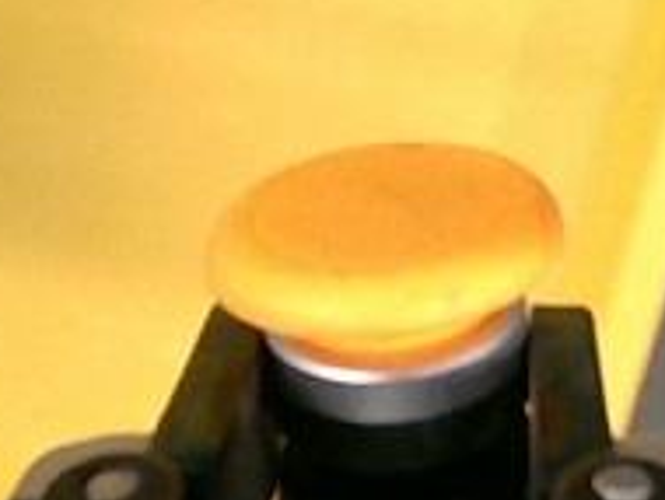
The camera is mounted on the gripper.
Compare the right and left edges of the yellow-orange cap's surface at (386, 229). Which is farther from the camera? The left edge
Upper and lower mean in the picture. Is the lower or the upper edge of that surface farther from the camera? The upper edge
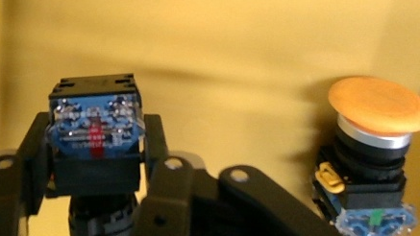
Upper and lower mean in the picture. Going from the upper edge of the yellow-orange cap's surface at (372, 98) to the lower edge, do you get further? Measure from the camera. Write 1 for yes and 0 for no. 0
